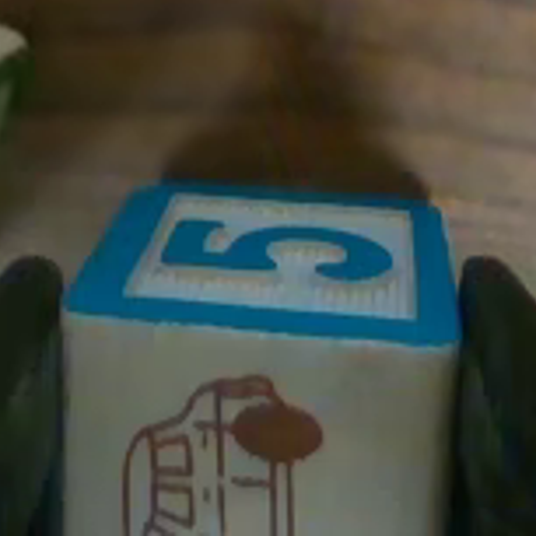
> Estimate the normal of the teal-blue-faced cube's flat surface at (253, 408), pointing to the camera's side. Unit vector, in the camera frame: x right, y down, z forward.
[-0.11, 0.40, -0.91]
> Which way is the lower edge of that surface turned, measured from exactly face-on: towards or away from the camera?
Away from the camera.
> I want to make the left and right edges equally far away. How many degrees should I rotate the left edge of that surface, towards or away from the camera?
Turn it 8° towards the camera.
